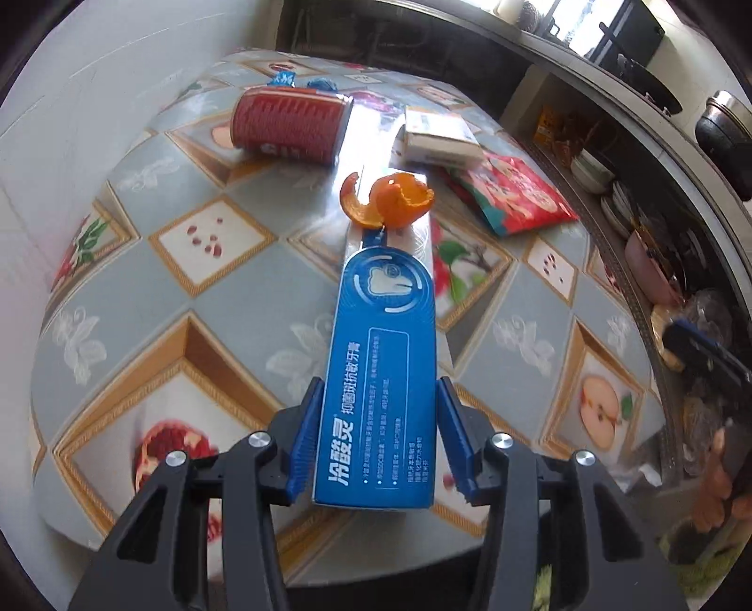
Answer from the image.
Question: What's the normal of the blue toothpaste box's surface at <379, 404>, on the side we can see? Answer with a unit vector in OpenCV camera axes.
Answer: x=0.18, y=-0.53, z=-0.83

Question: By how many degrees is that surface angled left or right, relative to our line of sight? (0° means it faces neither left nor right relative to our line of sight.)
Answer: Right by 12 degrees.

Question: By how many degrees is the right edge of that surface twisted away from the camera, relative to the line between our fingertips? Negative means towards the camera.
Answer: 10

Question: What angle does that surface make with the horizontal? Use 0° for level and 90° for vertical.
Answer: 5 degrees.

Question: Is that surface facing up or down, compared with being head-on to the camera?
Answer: Up.

